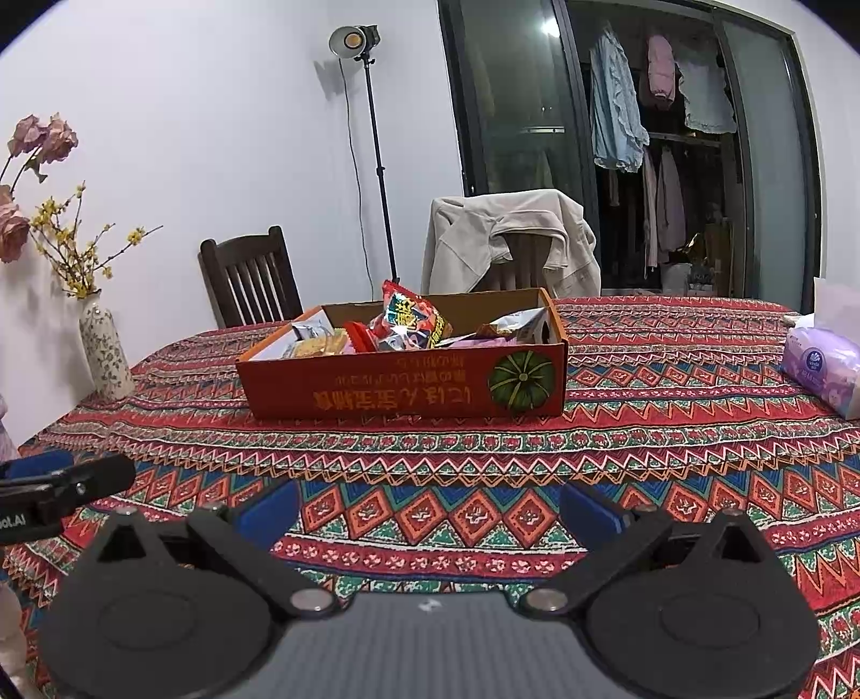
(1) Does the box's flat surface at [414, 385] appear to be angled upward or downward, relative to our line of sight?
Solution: down
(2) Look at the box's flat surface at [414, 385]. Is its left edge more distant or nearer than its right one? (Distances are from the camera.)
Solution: more distant
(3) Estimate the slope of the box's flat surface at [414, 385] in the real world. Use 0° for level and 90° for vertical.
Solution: 88°
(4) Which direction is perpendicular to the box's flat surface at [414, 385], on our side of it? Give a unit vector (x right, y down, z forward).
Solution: [-0.16, 0.40, -0.90]
